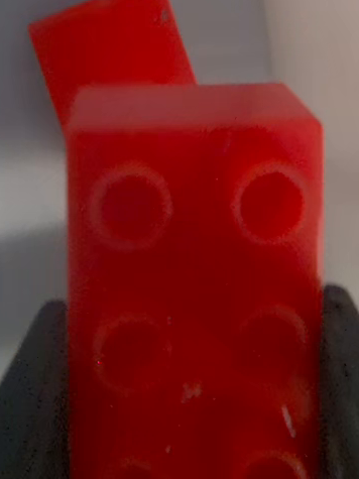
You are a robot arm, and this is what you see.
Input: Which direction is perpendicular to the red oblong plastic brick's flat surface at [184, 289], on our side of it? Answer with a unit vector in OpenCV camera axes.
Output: (0.01, 0.38, -0.93)
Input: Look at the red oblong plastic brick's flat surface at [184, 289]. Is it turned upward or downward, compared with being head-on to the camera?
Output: Down.
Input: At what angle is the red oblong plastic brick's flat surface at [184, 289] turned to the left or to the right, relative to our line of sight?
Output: 1 deg right.
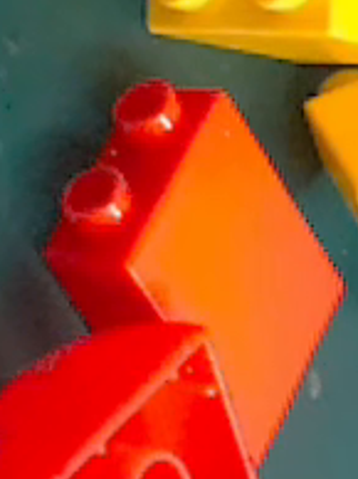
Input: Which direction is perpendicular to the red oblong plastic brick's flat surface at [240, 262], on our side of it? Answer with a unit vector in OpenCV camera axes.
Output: (0.78, 0.07, -0.63)
